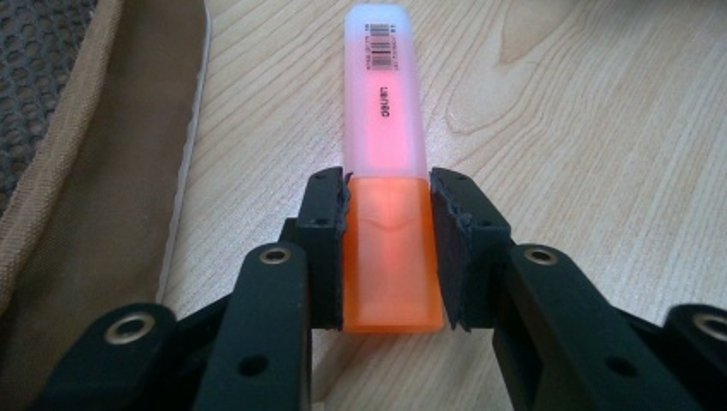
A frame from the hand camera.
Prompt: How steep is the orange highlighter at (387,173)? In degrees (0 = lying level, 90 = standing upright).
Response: 1°

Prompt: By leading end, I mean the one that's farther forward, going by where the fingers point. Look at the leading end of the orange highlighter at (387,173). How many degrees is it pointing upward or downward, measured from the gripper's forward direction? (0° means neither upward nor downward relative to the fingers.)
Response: up by 46°

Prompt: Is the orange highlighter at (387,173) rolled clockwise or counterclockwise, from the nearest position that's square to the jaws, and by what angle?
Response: CCW by 2°

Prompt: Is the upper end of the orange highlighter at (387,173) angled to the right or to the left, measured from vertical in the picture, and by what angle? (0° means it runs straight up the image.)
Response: left by 3°

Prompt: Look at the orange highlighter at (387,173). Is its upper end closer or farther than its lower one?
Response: farther

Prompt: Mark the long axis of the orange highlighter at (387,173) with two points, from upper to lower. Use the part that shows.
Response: (377,4) and (396,332)

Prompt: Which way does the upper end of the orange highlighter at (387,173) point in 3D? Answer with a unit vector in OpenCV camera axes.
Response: (-0.02, -0.90, 0.44)

